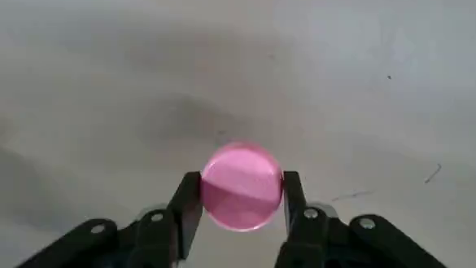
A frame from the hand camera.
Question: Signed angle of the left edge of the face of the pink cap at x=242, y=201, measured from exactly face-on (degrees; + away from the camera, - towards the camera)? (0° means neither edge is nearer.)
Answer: 7

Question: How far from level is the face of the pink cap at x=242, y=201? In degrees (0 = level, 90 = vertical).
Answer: 4°

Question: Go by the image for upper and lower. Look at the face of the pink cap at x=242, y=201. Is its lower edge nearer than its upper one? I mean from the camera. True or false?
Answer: False

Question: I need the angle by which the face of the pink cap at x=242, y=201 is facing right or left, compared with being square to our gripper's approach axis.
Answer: 3° left

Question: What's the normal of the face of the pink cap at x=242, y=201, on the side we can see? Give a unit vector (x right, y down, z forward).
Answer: x=-0.13, y=0.22, z=-0.97

